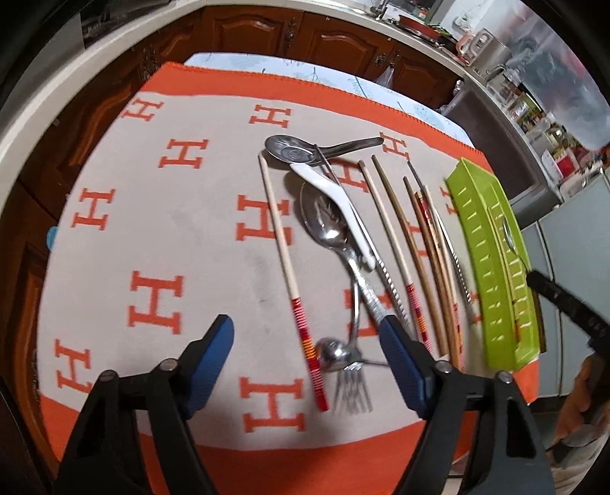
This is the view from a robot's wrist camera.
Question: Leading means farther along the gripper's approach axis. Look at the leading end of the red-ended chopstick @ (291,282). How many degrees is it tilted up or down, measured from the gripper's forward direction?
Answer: up by 57°

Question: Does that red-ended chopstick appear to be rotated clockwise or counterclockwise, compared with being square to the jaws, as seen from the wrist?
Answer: counterclockwise

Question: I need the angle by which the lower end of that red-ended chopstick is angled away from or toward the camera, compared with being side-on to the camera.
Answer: toward the camera by 17°

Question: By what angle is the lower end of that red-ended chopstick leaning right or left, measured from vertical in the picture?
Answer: right by 14°

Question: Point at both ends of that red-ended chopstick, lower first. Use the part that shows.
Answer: (325,411) and (261,153)

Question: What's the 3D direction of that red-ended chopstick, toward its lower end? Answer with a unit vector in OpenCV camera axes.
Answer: [0.25, 0.91, -0.33]

